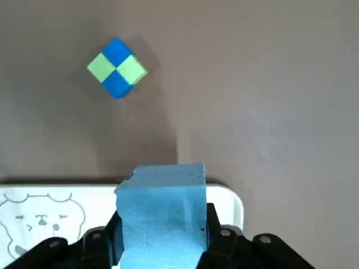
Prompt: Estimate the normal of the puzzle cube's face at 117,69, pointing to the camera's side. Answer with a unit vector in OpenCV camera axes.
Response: [0.00, 0.22, -0.97]

